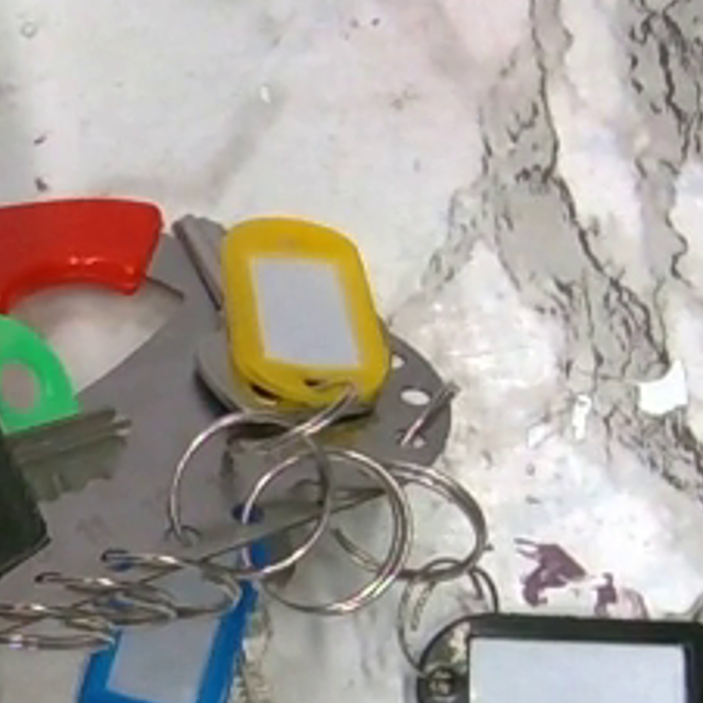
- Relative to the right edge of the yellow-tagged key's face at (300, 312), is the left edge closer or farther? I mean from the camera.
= Closer.
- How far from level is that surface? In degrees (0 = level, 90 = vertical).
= 23 degrees.
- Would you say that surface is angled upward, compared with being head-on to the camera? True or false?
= True.
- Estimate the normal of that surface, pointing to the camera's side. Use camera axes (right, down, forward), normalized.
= [0.27, -0.68, -0.69]
